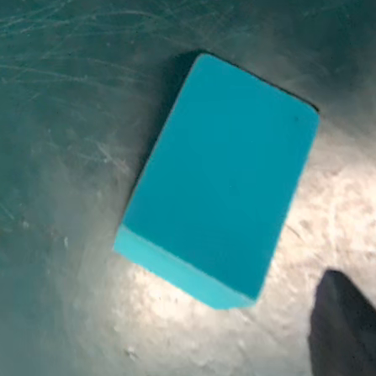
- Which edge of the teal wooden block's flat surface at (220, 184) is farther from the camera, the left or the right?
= right
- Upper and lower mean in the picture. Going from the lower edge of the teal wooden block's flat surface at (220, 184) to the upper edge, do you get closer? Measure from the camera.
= no
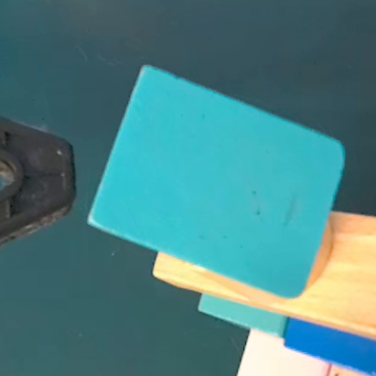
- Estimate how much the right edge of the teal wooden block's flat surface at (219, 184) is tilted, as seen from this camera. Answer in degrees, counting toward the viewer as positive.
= -9
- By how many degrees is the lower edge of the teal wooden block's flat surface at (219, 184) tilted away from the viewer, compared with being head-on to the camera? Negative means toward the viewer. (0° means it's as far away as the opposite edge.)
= -8
